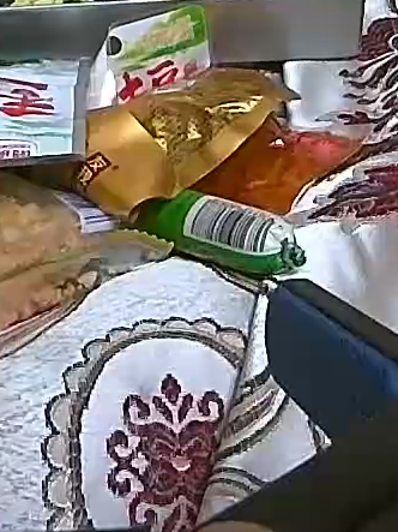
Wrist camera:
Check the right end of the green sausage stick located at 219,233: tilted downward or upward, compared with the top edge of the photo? Down
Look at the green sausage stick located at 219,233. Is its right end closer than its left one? Yes
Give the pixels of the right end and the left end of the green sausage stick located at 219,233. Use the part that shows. 304,261 and 133,205
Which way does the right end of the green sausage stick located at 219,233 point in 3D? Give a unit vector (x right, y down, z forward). [0.83, 0.30, -0.47]
